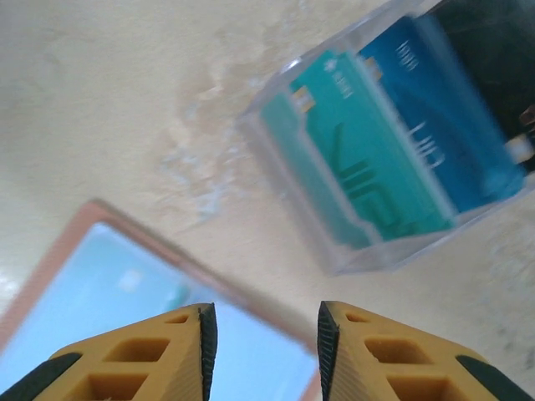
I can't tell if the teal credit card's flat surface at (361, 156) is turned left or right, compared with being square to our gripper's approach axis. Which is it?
left
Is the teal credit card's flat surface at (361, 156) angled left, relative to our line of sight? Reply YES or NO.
YES
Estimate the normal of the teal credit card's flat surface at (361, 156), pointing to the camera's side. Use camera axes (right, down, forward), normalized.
(-0.41, 0.26, -0.87)
